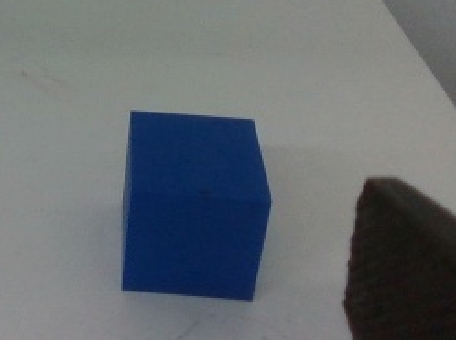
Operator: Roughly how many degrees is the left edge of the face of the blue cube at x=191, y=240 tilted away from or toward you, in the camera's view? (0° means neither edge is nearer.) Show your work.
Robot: Normal (right, down, forward): x=0.07, y=0.68, z=-0.73
Result: 3 degrees toward me
